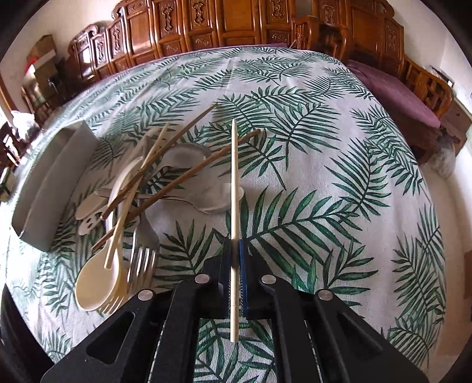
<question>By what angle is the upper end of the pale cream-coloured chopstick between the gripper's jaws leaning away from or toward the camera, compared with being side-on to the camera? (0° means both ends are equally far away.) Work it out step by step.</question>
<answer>Ends: upper x=234, y=119; lower x=235, y=342
Axis, lower to upper (right, down, forward): x=-0.01, y=-0.84, z=0.54
Result: Away by 30°</answer>
